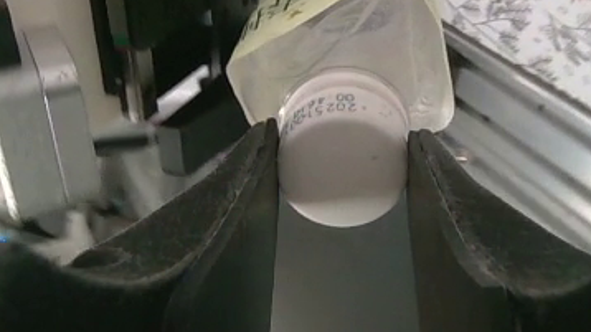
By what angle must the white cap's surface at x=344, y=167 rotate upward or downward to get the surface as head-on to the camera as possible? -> Turn it 28° up.
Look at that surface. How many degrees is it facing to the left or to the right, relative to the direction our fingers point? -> 1° right.
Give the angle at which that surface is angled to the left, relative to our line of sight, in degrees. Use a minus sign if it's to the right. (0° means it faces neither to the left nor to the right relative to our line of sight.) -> 0
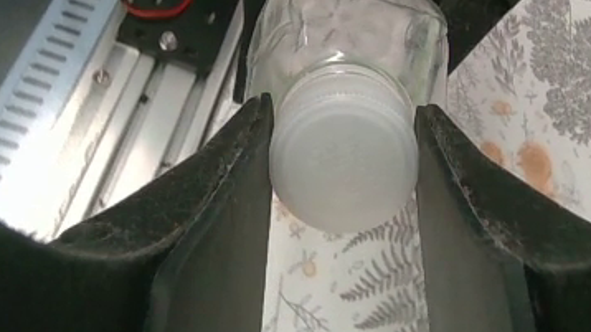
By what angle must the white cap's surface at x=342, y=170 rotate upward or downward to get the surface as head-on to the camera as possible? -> Turn it 24° up.
